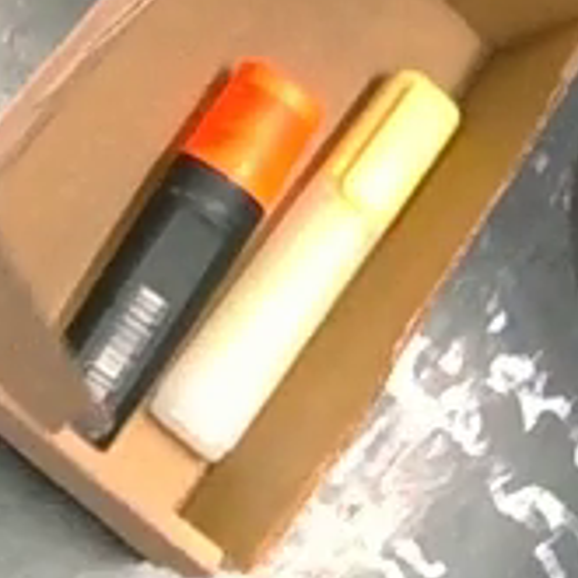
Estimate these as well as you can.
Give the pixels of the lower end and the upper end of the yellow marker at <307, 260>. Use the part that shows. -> <179, 440> and <432, 83>
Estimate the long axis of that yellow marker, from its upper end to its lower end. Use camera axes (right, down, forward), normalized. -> x=-0.56, y=0.77, z=-0.30
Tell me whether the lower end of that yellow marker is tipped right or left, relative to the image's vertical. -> Left
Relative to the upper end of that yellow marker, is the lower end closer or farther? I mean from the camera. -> Closer
